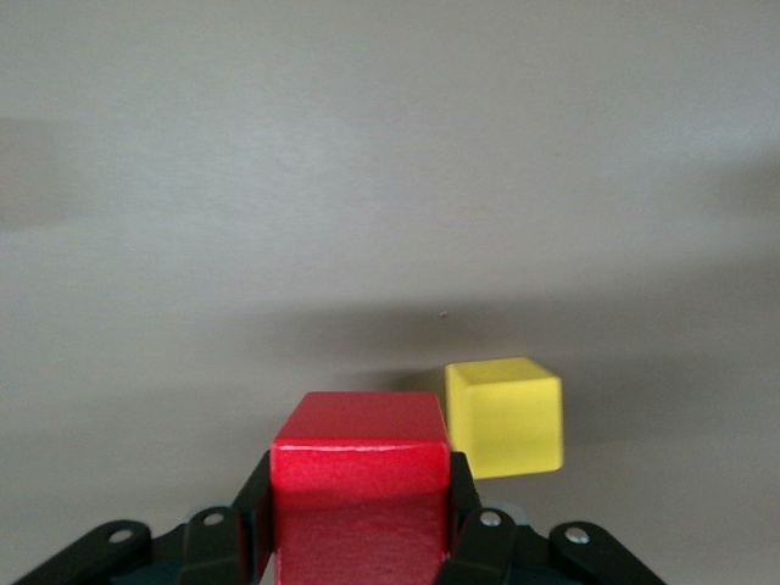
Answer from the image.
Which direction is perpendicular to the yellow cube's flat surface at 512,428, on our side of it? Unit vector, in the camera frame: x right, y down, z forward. x=0.10, y=0.04, z=-0.99
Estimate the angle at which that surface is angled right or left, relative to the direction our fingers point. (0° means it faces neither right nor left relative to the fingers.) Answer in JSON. {"direction": "right", "degrees": 6}
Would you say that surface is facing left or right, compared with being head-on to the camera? Right.
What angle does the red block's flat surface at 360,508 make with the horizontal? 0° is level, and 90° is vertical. 5 deg.
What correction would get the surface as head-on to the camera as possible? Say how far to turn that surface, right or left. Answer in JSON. {"turn": "right", "degrees": 3}
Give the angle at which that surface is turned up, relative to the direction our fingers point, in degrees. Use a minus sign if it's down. 1
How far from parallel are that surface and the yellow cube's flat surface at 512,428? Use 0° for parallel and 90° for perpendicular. 5 deg.
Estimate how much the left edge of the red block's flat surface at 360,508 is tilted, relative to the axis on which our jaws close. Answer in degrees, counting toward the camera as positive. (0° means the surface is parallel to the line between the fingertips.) 1
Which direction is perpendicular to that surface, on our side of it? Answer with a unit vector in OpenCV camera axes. x=0.01, y=0.06, z=-1.00
